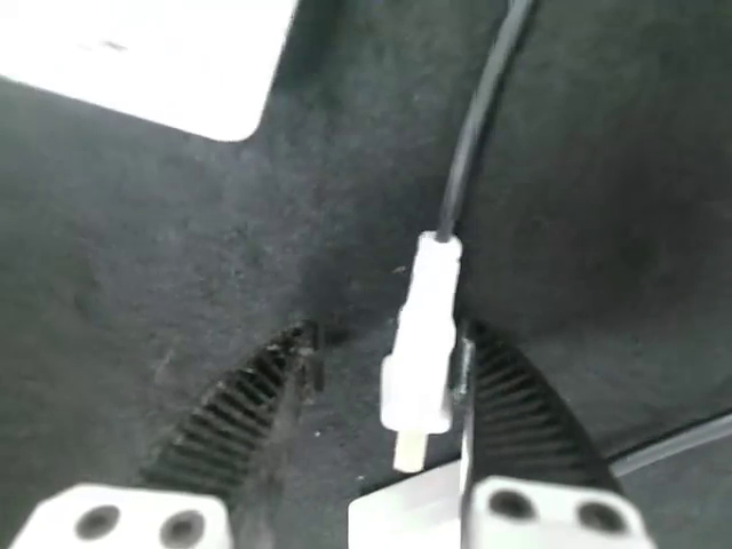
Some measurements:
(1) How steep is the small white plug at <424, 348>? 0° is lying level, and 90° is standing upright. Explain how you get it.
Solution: Ends: lower <406, 472>; upper <441, 233>
Axis, upper to lower (right, down, forward): x=-0.13, y=0.98, z=0.12
Up: x=-0.01, y=0.54, z=-0.84
Result: 26 degrees
